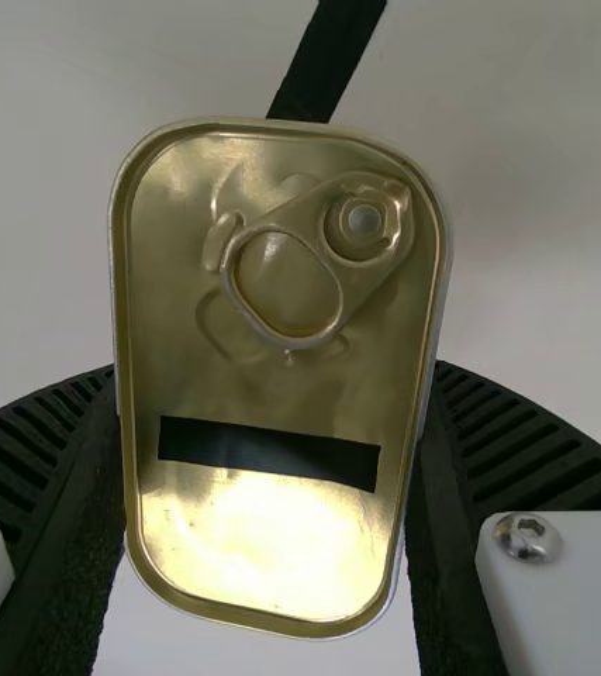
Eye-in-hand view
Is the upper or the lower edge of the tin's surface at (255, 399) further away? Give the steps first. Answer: Normal (right, down, forward): [-0.14, 0.21, -0.97]
Result: the lower edge
